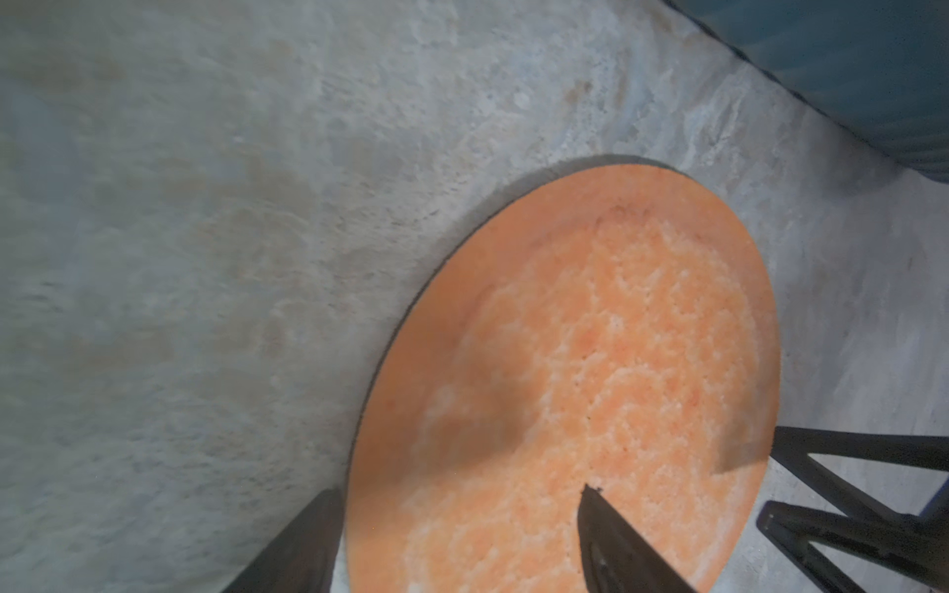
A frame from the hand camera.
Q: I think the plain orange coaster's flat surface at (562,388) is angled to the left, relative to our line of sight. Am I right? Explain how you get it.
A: Normal (right, down, forward): [0.41, 0.13, -0.90]
Result: no
